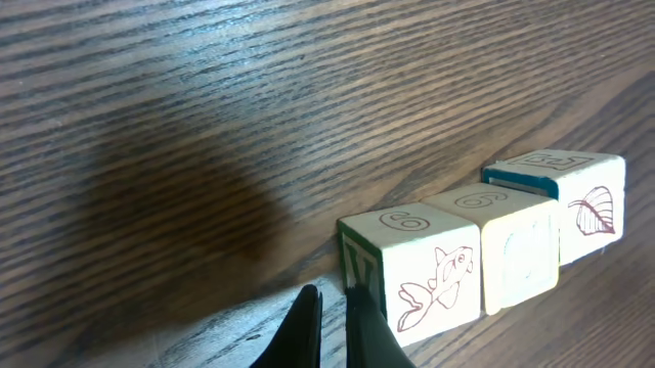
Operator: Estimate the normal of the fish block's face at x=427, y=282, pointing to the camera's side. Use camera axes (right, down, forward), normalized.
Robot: (0.29, 0.12, -0.95)
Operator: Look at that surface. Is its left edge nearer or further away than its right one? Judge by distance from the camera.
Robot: Nearer.
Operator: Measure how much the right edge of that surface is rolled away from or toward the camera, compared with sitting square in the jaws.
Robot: 17 degrees away.
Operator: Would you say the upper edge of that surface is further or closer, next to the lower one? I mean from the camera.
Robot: Closer.
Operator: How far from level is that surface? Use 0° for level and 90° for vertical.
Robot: 4 degrees.
